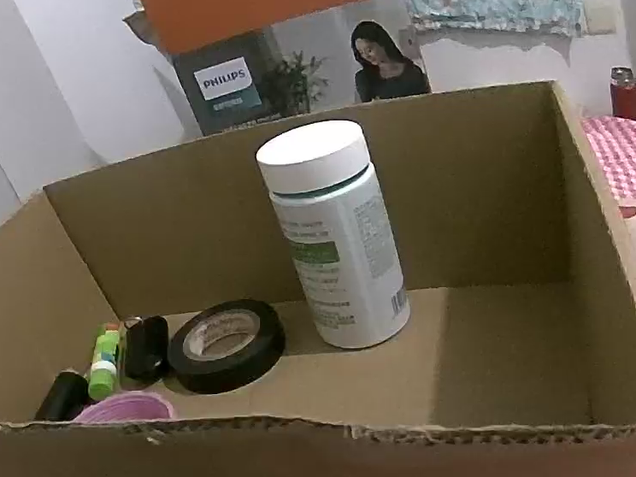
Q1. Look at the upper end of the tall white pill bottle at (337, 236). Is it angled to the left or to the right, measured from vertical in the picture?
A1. left

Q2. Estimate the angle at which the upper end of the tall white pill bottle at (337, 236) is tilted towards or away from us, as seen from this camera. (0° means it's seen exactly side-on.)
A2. 26 deg towards

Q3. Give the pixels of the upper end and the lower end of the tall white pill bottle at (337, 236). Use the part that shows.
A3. (310, 123) and (361, 350)

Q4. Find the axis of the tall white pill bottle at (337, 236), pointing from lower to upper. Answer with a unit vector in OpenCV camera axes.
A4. x=-0.20, y=-0.88, z=-0.42

